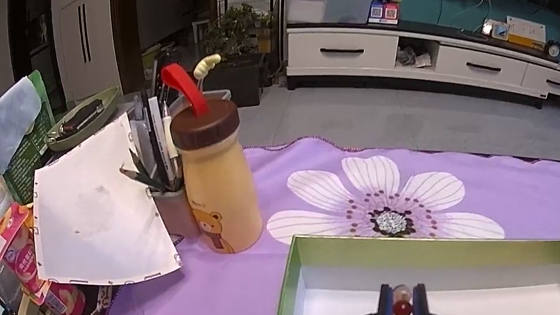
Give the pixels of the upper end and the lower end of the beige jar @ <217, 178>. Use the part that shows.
<200, 103> and <241, 251>
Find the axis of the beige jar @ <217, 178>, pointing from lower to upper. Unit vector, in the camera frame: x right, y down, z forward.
(-0.13, -0.87, -0.48)
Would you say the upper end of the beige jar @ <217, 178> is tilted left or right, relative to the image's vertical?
left
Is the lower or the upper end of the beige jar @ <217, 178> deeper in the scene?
lower
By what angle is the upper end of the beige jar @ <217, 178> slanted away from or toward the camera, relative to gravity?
4° away
